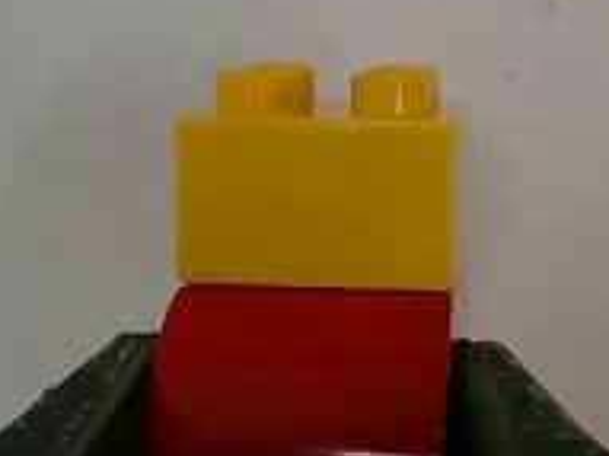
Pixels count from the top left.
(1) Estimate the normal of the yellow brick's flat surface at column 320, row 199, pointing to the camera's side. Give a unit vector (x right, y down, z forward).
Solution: (-0.10, 0.13, -0.99)
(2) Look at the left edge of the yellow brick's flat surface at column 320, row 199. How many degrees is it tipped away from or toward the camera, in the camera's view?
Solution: 5° away
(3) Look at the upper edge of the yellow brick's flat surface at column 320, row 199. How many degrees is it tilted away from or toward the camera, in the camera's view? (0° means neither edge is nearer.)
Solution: 6° toward
